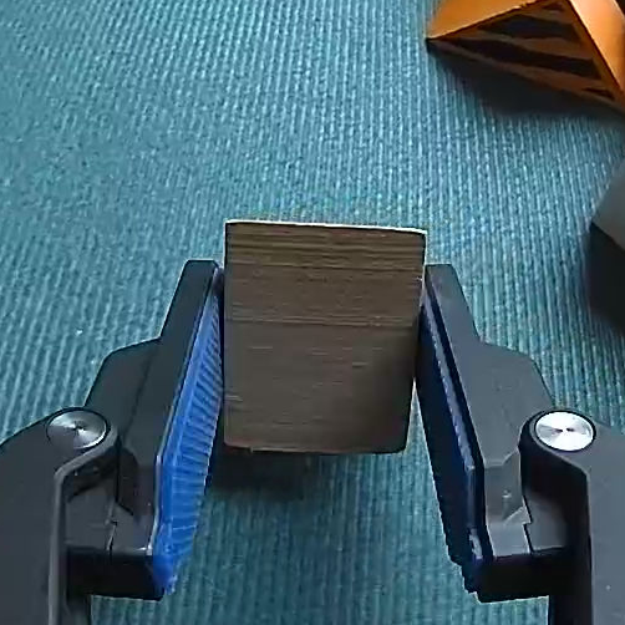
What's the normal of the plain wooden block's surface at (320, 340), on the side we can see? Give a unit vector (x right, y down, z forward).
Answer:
[-0.05, 0.36, -0.93]
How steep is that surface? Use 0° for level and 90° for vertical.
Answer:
48°
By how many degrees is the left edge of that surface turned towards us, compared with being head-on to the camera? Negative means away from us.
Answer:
-2
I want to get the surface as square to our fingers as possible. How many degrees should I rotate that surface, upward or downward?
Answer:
turn it 11° down
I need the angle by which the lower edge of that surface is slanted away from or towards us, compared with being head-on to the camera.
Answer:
23° away
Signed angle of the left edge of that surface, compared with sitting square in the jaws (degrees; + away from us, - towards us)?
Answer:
3
